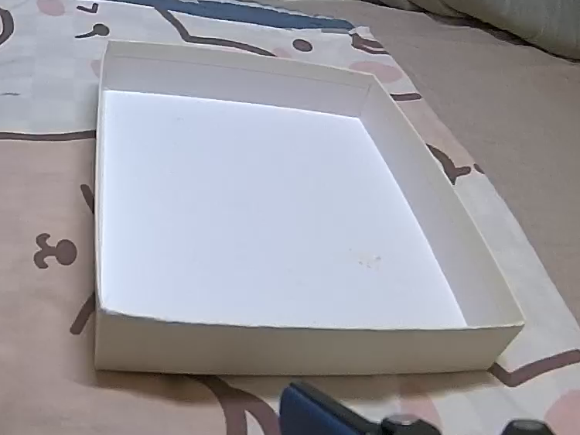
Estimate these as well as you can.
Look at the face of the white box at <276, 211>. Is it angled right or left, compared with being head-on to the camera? right
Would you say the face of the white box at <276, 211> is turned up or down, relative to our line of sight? up
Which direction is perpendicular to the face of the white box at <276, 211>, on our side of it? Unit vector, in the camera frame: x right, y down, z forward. (0.27, -0.75, -0.61)
